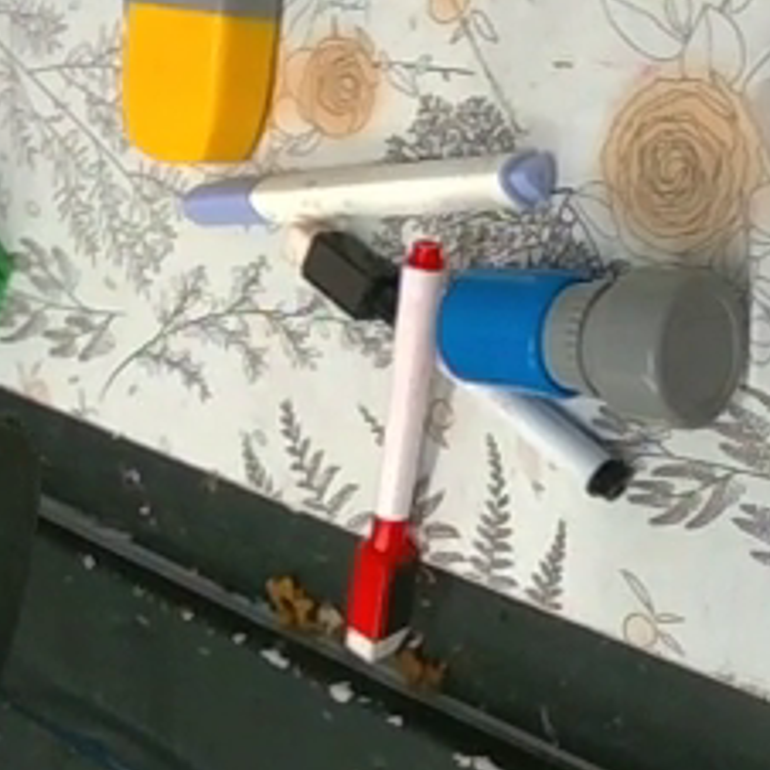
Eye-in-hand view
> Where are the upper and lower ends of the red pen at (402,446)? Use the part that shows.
(430,240) and (373,660)
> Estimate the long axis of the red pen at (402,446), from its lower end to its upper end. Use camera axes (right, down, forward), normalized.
[0.12, -0.92, -0.38]
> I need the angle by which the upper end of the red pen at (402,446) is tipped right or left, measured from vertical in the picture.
Right by 8 degrees.
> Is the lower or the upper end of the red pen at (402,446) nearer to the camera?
Upper.
